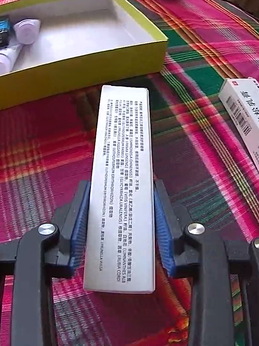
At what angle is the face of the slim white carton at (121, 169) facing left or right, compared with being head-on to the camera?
0°
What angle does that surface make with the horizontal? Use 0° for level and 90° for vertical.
5°
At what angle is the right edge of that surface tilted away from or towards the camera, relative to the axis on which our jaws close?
towards by 1°
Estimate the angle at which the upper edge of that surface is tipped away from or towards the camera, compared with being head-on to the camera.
away by 25°
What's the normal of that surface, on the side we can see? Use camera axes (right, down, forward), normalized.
(0.02, -0.41, -0.91)
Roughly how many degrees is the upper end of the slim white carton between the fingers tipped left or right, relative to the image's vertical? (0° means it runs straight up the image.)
right by 2°
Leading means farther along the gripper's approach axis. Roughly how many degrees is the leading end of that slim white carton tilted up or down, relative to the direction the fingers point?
up by 40°
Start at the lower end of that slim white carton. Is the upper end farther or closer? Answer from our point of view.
farther
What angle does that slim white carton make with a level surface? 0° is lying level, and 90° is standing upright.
2°
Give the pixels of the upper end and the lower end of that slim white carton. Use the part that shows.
(125, 86) and (118, 293)
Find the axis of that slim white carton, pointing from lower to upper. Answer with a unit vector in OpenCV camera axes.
(0.01, -0.92, 0.40)
